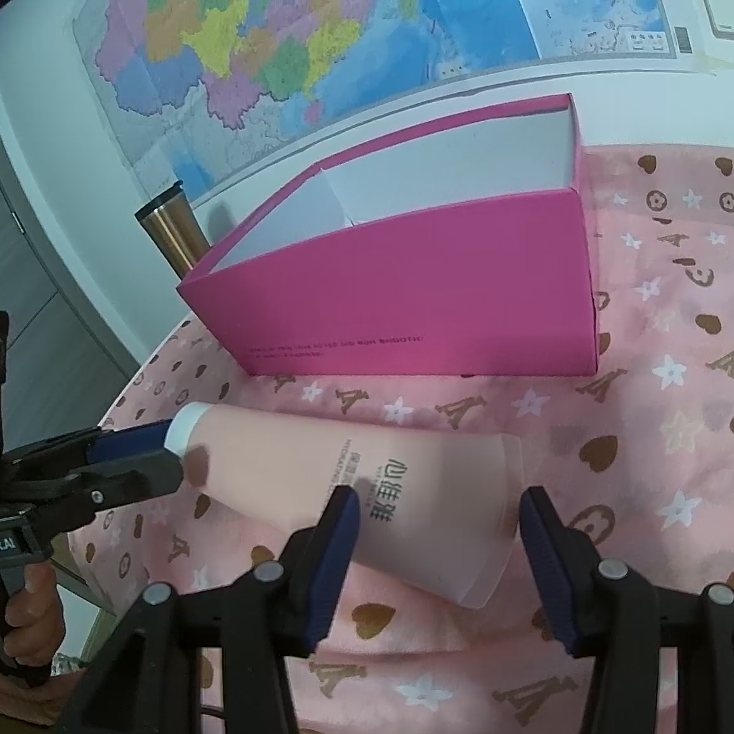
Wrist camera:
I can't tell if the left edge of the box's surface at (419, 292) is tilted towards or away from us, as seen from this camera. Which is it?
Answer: away
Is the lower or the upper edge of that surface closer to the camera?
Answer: upper
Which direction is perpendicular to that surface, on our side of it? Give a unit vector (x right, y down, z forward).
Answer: (-0.39, 0.75, -0.54)
